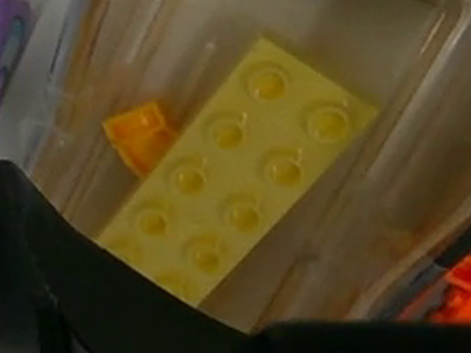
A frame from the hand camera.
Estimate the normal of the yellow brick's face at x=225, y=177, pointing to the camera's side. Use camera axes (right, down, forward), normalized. [-0.10, 0.41, -0.91]
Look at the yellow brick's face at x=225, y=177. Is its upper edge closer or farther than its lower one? closer
